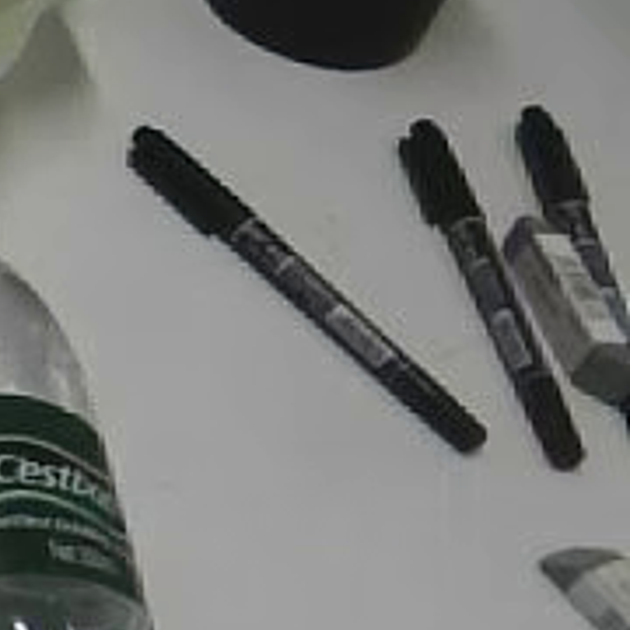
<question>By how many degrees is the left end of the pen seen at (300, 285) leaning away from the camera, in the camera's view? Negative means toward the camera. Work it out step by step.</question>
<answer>Ends: left (133, 136); right (479, 445)
Axis, right to left (right, down, forward): x=-0.66, y=-0.66, z=0.36
Result: 23</answer>
